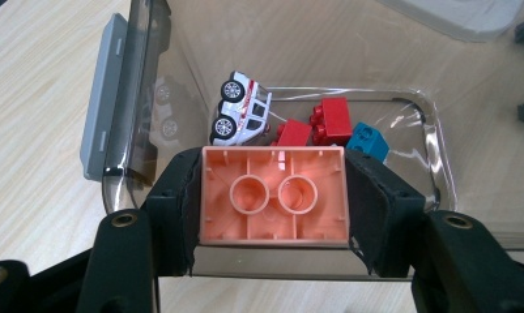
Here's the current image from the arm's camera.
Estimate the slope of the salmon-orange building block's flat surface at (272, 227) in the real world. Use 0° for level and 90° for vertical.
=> 3 degrees
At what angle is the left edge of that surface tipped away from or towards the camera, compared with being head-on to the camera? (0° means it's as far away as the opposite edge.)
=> towards by 4 degrees
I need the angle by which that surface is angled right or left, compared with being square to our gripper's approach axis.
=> left by 1 degree
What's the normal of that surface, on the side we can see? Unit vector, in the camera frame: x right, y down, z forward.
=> x=0.04, y=-0.26, z=-0.96
